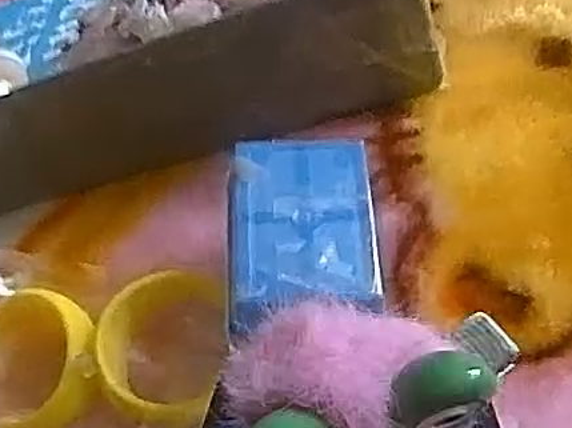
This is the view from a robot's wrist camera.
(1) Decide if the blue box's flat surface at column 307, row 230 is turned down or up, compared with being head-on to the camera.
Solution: Up
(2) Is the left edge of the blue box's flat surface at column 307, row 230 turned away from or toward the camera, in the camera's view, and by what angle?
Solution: 2° toward the camera
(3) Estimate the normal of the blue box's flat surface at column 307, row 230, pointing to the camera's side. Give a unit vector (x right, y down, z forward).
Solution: x=0.00, y=-0.60, z=-0.80
